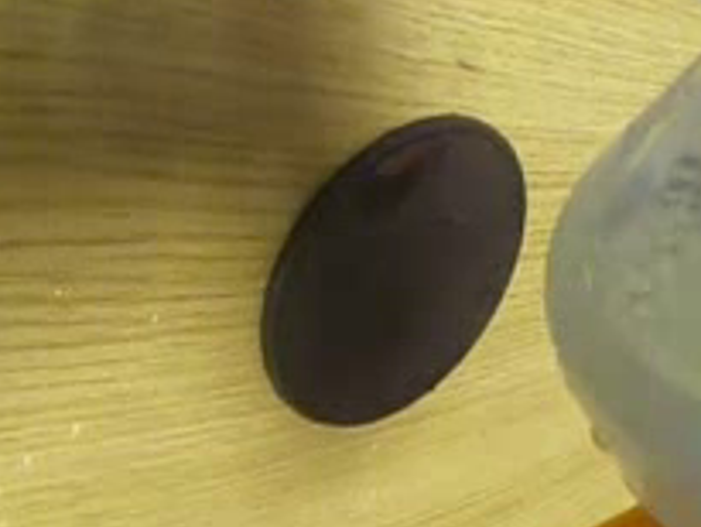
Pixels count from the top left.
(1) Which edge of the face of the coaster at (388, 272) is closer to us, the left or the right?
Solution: left
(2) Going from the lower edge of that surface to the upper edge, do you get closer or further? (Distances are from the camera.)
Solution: closer
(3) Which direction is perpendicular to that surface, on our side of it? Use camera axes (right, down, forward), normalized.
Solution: (0.71, 0.43, -0.56)
